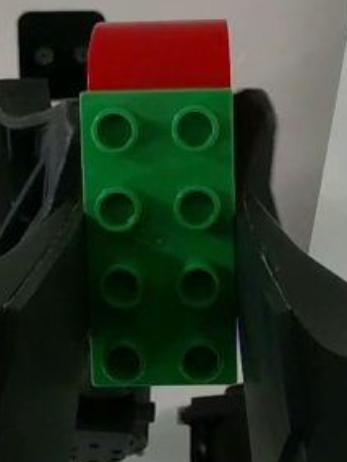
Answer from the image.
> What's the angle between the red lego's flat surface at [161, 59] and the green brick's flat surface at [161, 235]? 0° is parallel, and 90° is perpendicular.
30 degrees
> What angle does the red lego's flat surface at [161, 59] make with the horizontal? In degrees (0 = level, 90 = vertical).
80 degrees
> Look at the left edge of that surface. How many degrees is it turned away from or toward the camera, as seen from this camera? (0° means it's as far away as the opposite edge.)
1 degree away
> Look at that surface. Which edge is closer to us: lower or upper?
Lower
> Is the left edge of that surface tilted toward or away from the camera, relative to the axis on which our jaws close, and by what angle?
2 degrees toward
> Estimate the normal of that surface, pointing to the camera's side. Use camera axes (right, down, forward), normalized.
[0.00, -0.33, -0.94]
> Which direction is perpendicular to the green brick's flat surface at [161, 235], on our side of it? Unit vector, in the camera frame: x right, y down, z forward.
[-0.06, 0.18, -0.98]
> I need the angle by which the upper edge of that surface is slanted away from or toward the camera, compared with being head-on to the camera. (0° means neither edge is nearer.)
11 degrees toward
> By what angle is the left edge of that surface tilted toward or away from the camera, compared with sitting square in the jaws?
2 degrees away
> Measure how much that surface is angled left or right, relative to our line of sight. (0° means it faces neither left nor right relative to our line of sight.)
4 degrees left
